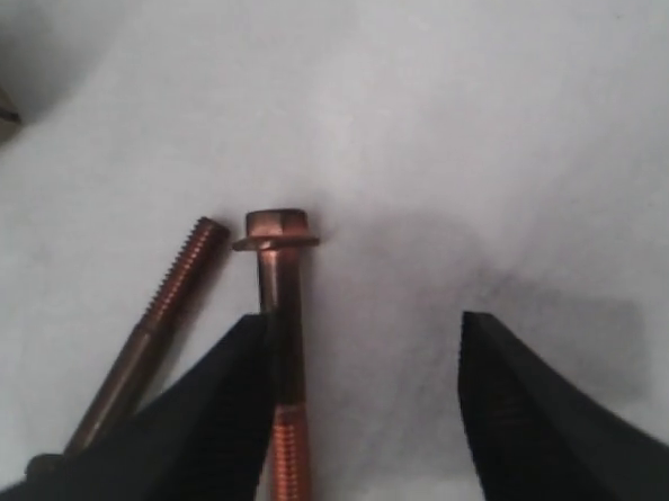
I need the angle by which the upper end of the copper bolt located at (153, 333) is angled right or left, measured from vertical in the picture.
right by 29°

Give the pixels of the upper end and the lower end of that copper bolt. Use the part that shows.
(215, 222) and (80, 463)

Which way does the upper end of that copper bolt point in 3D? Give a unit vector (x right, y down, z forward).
[0.45, -0.89, 0.10]

